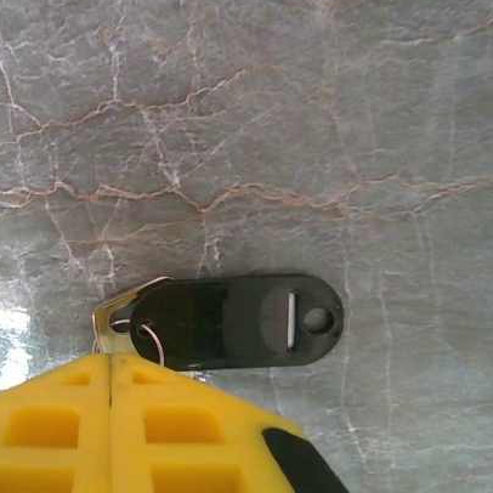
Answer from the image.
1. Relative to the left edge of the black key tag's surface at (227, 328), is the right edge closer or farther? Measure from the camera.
farther
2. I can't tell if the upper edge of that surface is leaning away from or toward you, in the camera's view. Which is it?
toward
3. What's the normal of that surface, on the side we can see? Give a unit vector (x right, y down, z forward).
[0.26, 0.23, -0.94]
